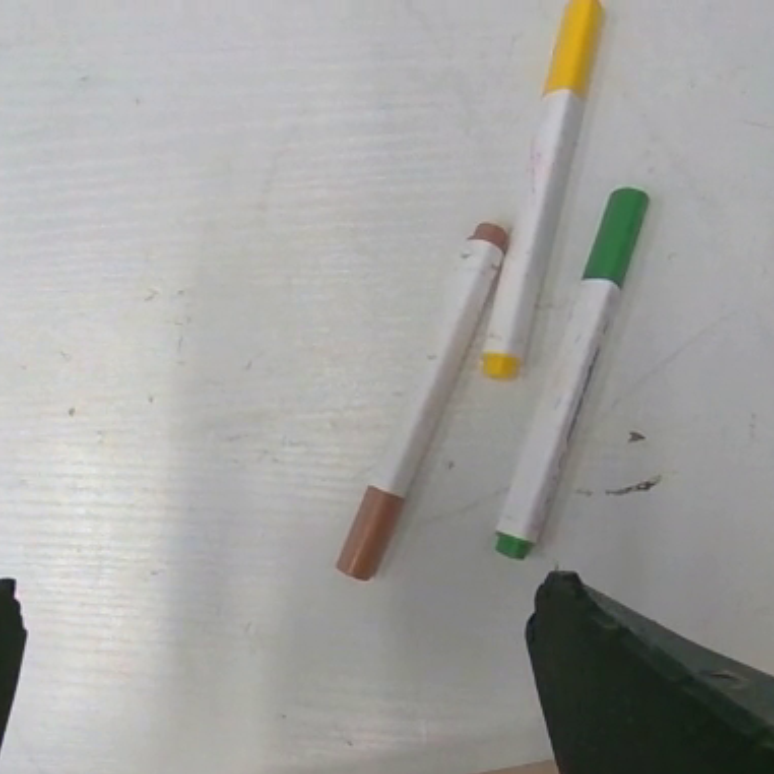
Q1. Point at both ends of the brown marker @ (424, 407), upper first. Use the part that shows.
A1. (500, 226) and (352, 577)

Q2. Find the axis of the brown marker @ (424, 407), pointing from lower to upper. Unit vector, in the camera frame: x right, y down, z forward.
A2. x=0.38, y=-0.92, z=0.08

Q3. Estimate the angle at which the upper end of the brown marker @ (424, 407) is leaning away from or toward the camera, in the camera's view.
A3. Away from the camera by 5 degrees.

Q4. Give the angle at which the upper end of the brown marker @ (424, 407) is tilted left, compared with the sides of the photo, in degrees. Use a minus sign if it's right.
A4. -23

